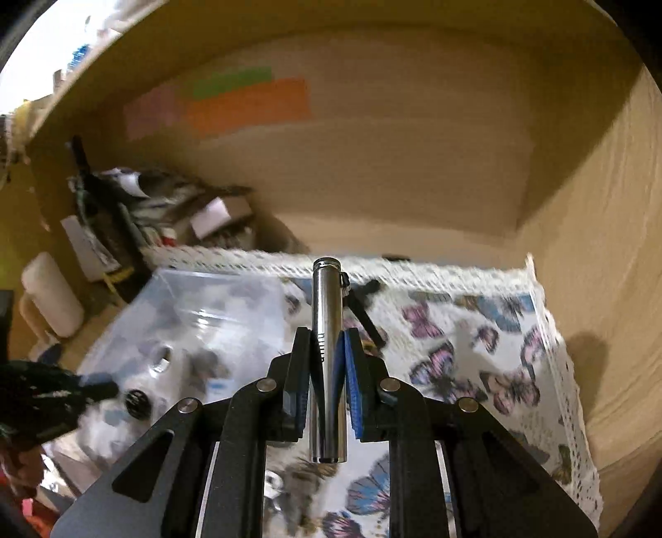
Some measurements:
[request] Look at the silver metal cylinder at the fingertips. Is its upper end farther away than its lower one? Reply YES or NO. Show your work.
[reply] Ends: upper <327, 257>; lower <327, 462>
Axis, lower to upper (right, down, forward): x=-0.01, y=-0.85, z=0.53
Result: YES
